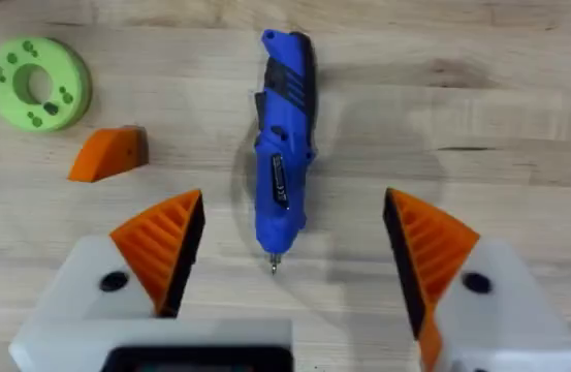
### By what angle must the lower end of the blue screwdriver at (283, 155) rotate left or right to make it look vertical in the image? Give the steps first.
Ends: lower (274, 274); upper (292, 31)
Result: Turn it right by 4 degrees.

